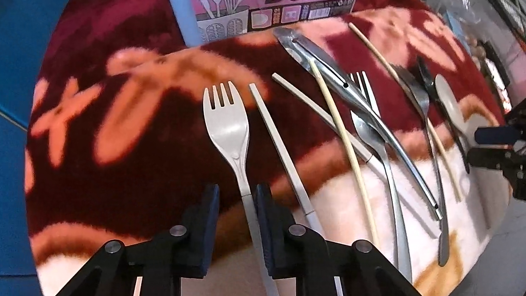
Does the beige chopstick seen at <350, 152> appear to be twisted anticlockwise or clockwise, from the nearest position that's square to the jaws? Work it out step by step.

Ends: upper <309, 59>; lower <377, 249>
Axis, lower to upper (right, down, forward): [-0.30, -0.93, 0.19]
Fingers: [-0.11, -0.33, 0.94]
Result: Anticlockwise

